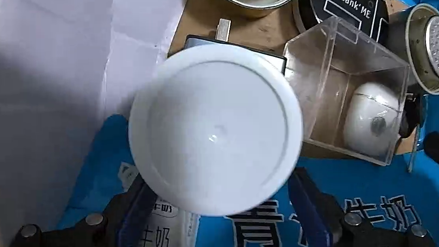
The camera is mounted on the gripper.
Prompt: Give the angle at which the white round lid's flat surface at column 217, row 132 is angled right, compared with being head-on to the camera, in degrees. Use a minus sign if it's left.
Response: 7

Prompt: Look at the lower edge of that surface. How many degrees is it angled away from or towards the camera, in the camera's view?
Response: 10° away

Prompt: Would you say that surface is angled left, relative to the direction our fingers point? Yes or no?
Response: no

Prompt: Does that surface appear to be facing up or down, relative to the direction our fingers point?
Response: up

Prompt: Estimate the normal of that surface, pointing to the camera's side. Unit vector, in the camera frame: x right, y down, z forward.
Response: [0.13, 0.13, -0.98]

